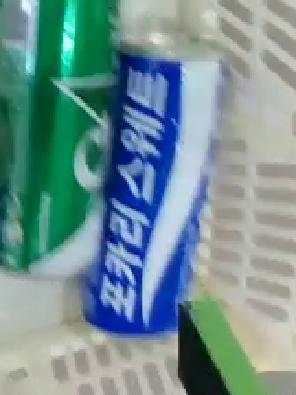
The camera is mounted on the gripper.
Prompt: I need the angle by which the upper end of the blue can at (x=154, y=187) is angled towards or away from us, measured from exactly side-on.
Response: towards us by 20°

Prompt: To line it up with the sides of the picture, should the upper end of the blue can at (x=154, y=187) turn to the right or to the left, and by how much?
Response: turn it to the left by 11°

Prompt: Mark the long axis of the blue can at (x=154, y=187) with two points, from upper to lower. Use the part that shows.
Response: (x=179, y=37) and (x=123, y=336)

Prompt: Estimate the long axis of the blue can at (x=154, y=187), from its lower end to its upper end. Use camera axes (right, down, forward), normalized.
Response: x=0.17, y=-0.92, z=-0.35

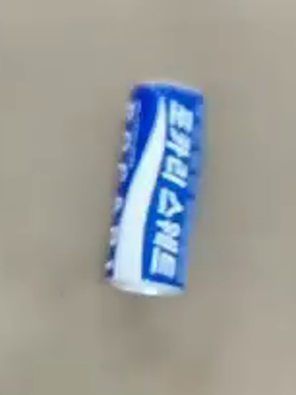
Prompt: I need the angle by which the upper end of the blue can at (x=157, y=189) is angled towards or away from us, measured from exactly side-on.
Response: away from us by 14°

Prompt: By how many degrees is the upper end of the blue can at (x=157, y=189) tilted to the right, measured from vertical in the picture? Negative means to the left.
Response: 6

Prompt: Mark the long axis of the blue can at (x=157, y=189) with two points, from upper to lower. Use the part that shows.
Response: (x=167, y=83) and (x=143, y=294)

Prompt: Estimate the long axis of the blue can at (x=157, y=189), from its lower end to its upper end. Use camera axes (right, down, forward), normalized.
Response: x=0.12, y=-0.96, z=0.23

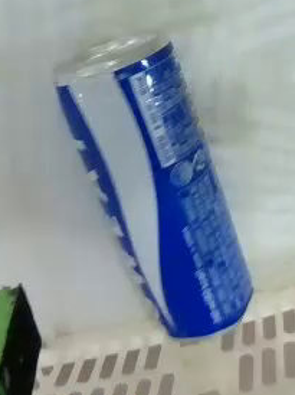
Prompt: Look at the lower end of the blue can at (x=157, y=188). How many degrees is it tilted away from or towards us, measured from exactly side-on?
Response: away from us by 26°

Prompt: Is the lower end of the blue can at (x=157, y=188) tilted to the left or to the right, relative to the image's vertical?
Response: to the right

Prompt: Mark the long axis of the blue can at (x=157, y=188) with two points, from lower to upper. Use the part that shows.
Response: (x=214, y=333) and (x=101, y=44)

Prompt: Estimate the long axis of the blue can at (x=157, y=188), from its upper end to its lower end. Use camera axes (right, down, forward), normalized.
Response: x=0.34, y=0.84, z=0.42

